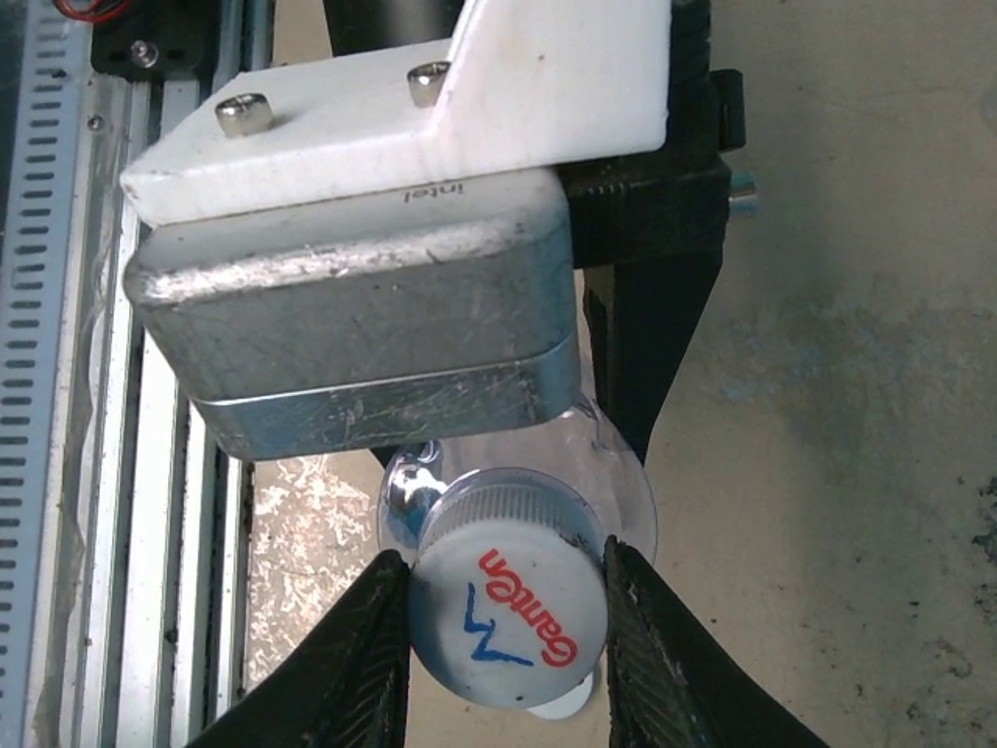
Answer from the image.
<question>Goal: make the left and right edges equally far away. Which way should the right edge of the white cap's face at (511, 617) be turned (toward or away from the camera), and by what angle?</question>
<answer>turn it 3° away from the camera</answer>
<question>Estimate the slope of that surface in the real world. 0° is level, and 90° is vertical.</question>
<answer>21°</answer>
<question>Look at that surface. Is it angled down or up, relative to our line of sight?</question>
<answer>down</answer>
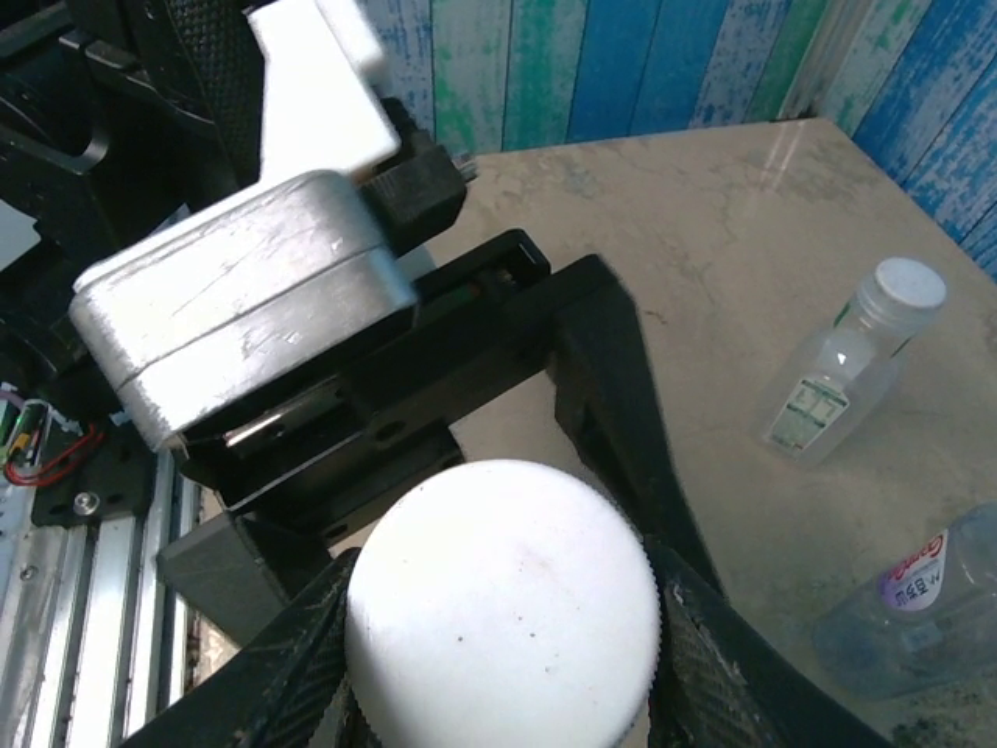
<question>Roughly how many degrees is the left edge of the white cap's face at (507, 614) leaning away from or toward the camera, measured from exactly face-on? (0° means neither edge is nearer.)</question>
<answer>0°</answer>
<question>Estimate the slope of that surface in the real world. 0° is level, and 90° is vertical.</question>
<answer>9°</answer>
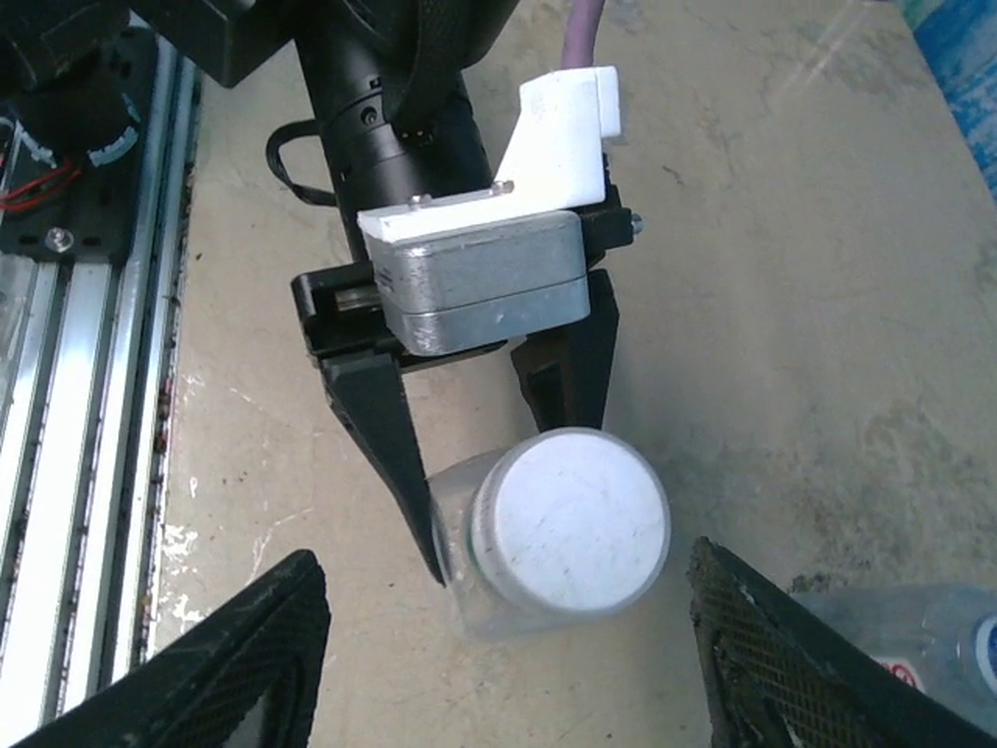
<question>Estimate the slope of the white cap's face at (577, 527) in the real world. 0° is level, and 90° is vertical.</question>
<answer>7°</answer>
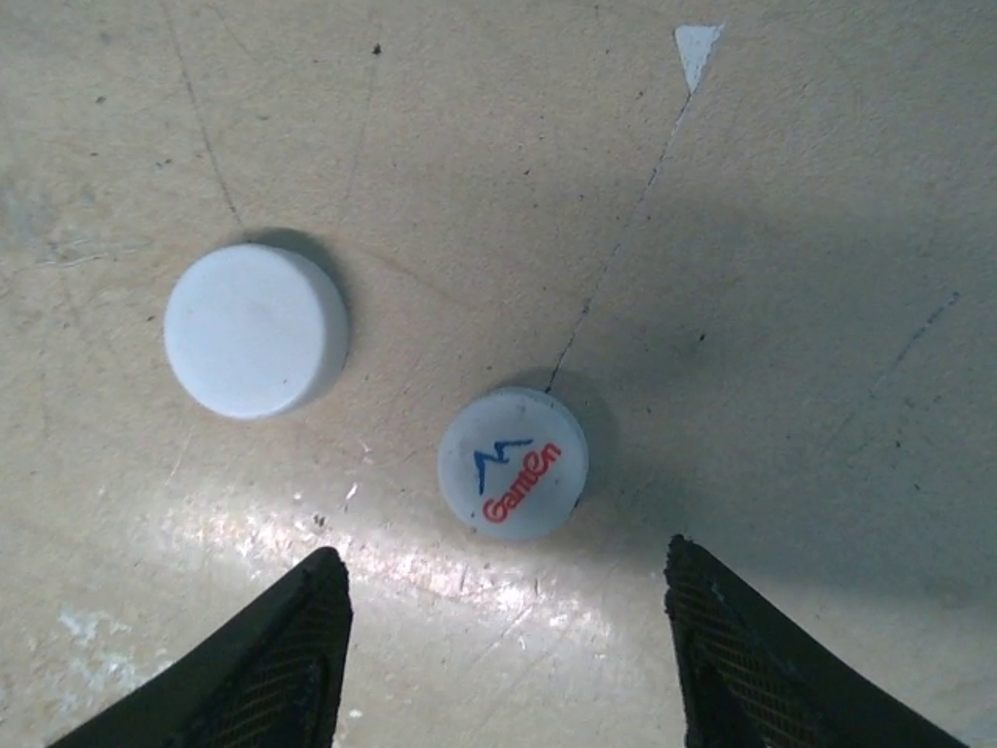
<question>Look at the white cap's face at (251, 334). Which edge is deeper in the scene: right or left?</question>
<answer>the left edge</answer>
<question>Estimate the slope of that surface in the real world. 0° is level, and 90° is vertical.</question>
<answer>2°</answer>
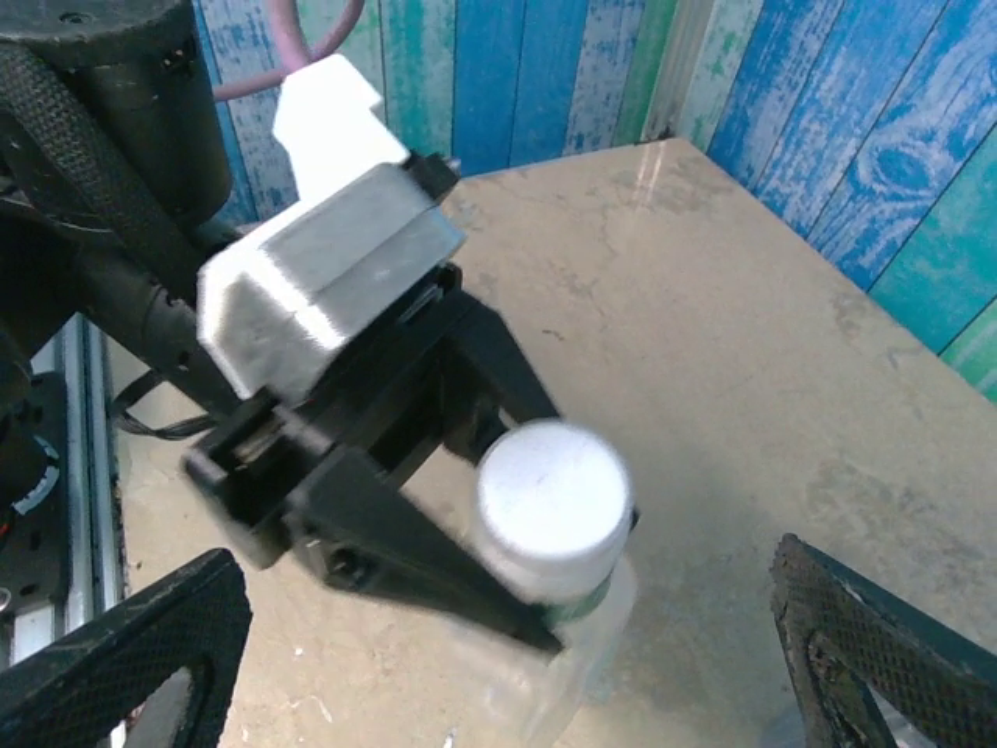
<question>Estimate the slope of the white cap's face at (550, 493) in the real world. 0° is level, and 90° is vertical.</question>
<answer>2°</answer>
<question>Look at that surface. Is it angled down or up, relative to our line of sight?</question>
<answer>up</answer>
